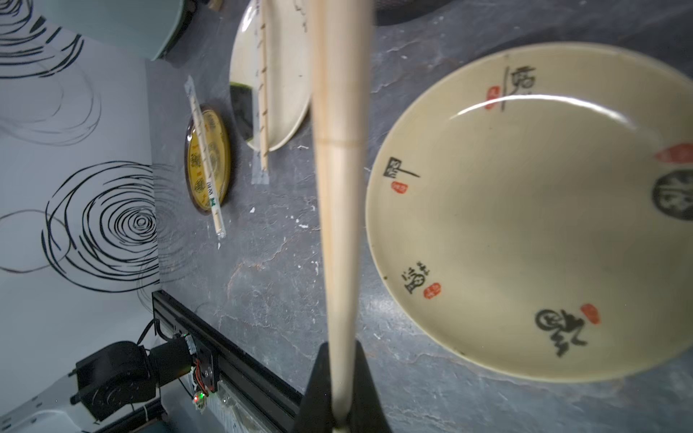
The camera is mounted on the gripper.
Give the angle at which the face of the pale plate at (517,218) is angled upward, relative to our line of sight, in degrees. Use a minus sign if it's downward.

-6

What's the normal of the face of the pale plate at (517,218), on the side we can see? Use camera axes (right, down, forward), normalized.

x=-0.64, y=0.10, z=-0.76

